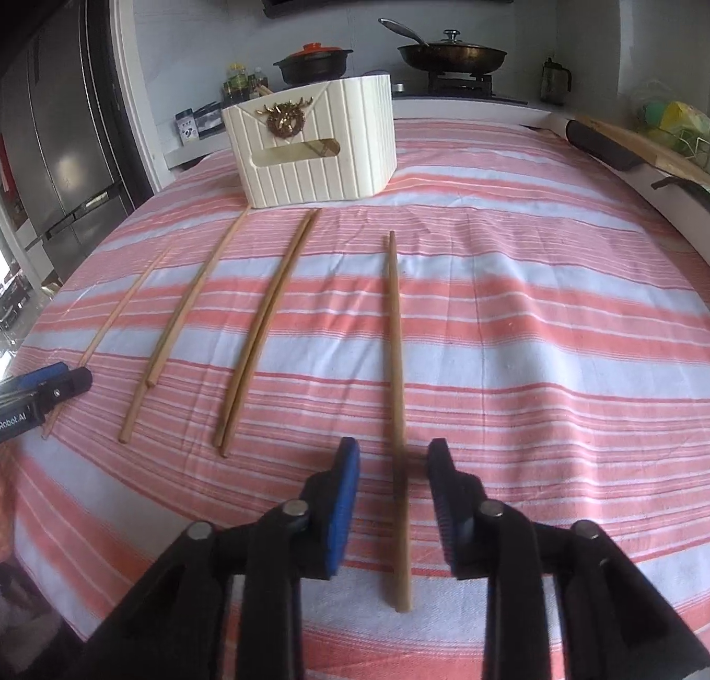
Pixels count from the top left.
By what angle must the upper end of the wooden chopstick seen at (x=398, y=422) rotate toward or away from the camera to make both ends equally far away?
Turn it 40 degrees toward the camera
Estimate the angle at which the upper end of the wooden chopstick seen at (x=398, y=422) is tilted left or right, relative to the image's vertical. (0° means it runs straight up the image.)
2 degrees left
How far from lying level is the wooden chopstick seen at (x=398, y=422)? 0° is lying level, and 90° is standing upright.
0 degrees
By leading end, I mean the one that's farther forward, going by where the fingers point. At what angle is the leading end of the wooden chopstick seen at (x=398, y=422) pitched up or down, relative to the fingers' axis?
37 degrees up
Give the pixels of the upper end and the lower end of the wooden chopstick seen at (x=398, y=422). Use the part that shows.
(x=392, y=230) and (x=403, y=612)
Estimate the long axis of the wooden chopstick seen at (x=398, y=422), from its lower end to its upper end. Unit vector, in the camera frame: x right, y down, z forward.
[0.06, -0.74, 0.66]
